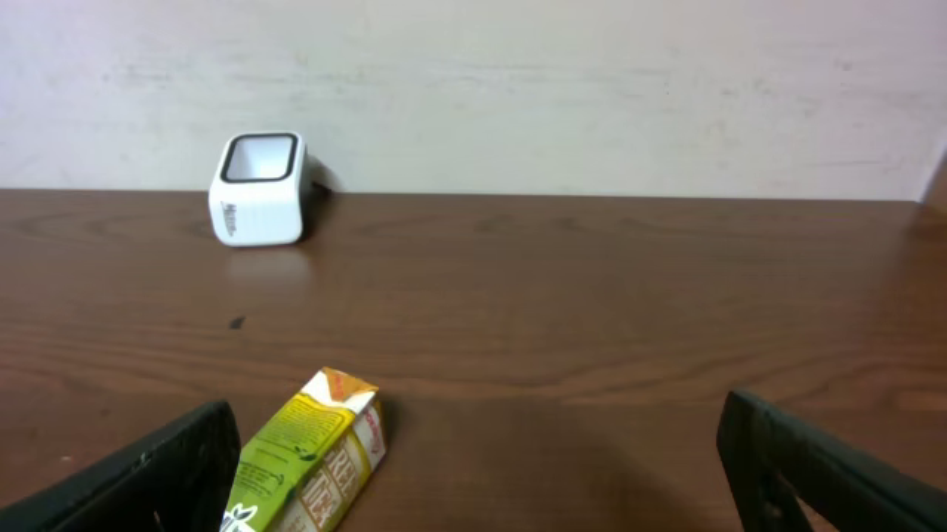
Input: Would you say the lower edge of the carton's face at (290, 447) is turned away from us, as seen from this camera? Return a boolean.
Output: false
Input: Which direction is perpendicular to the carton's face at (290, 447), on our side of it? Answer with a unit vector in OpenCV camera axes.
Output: (0.07, -0.86, -0.50)
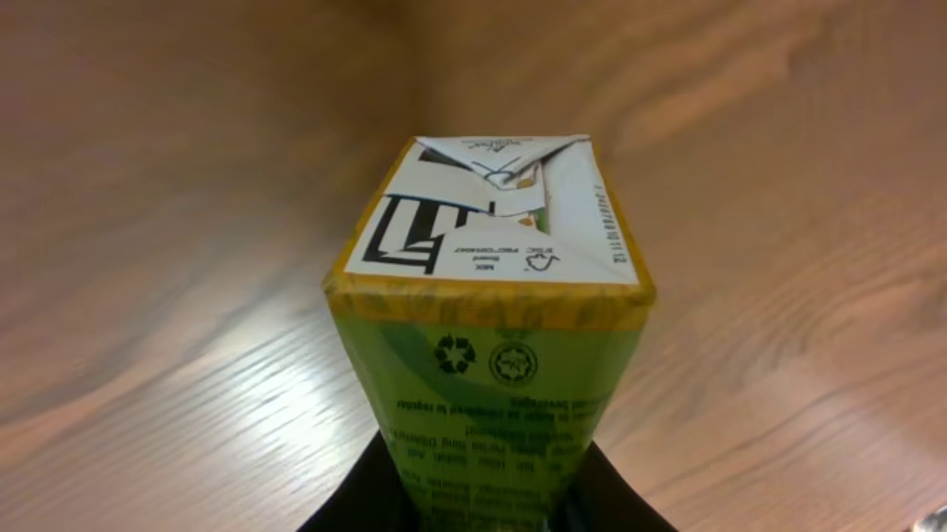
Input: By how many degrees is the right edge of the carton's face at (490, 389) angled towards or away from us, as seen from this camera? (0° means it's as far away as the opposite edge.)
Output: towards us by 5 degrees
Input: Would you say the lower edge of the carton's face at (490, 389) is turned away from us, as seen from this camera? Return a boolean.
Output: true
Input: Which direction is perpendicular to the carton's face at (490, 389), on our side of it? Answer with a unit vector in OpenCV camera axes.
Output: (-0.10, 0.47, -0.88)
